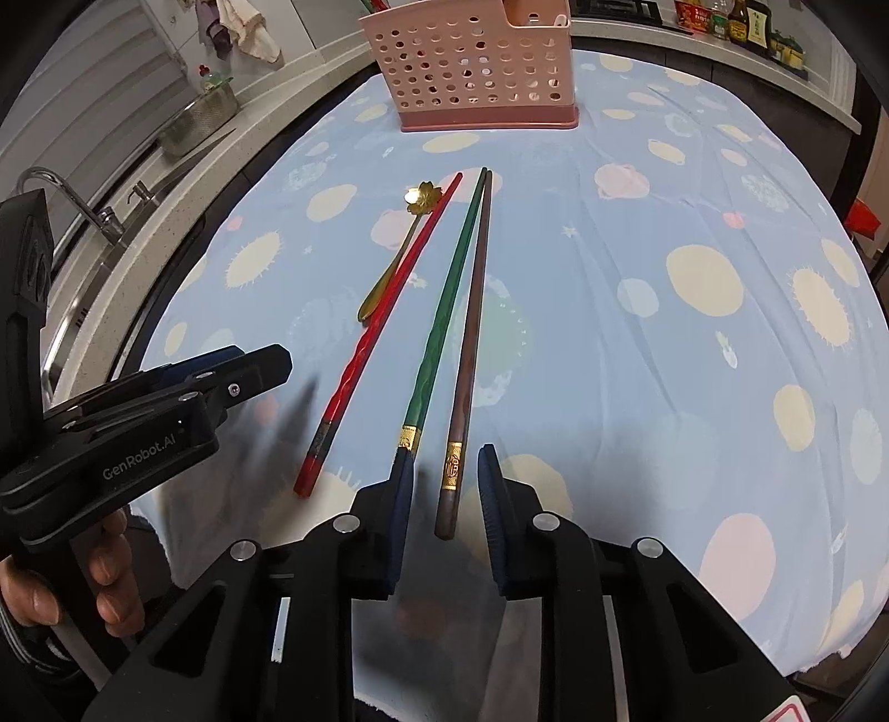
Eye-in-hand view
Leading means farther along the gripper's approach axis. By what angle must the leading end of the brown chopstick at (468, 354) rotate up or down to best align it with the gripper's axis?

turn it 50 degrees down

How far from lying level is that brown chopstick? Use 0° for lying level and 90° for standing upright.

1 degree

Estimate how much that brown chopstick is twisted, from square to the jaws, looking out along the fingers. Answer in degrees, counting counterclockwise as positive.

-10

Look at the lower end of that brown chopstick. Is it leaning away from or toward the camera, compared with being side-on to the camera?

toward

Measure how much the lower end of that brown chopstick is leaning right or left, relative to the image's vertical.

7 degrees left

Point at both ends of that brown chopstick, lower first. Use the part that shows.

(443, 540) and (490, 169)

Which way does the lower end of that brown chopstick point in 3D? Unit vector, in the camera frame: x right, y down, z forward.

[-0.14, 0.88, -0.45]

